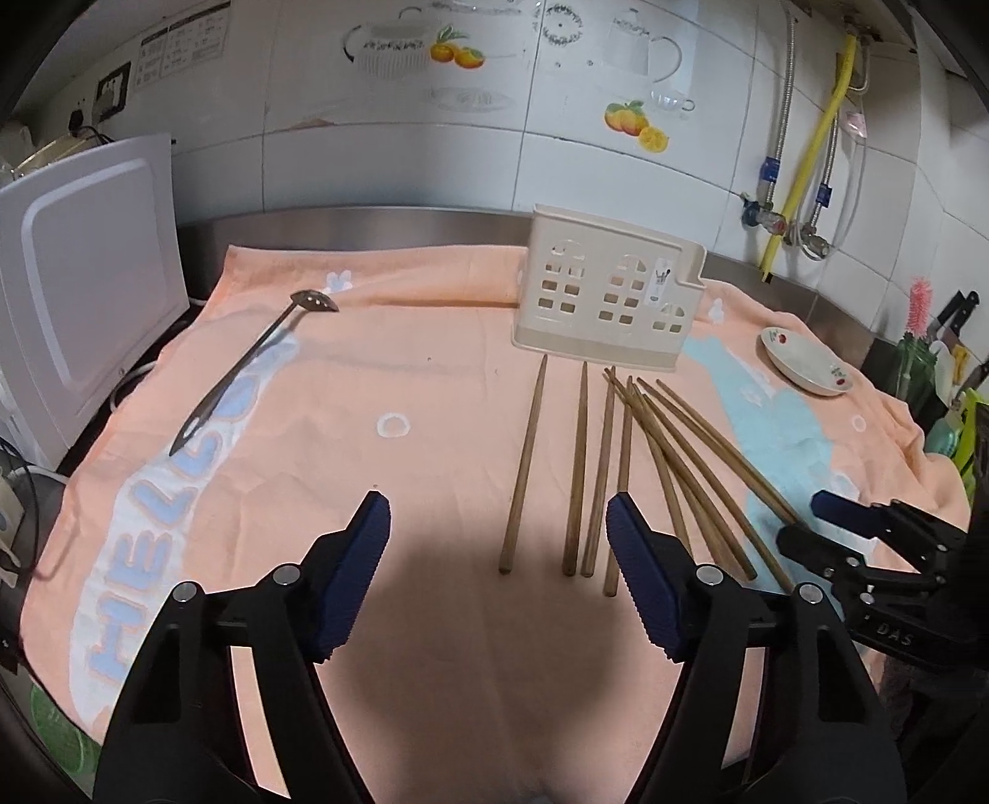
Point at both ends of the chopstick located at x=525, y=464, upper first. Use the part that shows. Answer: x=544, y=354 and x=503, y=574
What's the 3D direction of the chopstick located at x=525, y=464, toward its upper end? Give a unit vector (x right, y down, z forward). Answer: (0.19, -0.60, 0.78)
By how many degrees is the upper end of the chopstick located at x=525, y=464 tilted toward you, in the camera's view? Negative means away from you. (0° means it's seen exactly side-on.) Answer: -48
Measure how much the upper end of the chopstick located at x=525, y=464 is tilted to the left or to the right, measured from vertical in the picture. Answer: 11° to the right
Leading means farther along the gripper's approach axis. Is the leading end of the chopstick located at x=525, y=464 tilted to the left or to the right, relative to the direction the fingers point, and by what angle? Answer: 12° to the right
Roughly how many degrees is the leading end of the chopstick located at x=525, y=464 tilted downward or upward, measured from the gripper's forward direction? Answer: 22° upward
